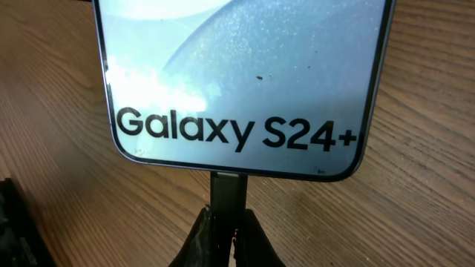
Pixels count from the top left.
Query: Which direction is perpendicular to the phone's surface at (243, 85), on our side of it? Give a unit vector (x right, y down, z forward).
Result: (-0.13, 0.30, -0.95)
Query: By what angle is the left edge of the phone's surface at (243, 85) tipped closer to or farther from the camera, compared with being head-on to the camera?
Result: 6 deg farther from the camera
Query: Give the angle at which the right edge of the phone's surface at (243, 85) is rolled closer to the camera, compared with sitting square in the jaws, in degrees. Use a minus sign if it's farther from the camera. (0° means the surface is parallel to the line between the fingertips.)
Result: 7
